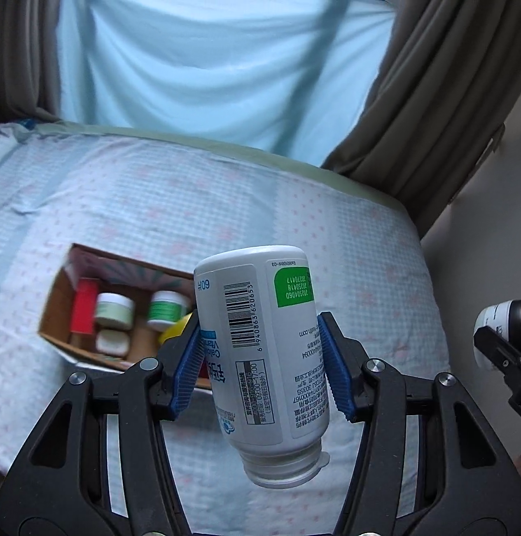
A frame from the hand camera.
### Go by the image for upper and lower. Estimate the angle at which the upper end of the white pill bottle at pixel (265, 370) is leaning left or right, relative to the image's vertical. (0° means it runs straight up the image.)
Left by 9°

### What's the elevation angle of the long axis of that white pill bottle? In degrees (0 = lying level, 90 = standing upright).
21°

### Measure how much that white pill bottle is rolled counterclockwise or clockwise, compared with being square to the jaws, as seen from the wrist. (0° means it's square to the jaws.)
Counterclockwise by 10°

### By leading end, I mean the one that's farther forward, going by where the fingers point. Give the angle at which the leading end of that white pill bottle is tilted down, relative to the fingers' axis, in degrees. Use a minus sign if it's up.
-66

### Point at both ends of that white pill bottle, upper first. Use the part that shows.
(246, 248) and (286, 487)

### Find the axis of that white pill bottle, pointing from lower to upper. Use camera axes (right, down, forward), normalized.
[-0.15, -0.98, 0.10]

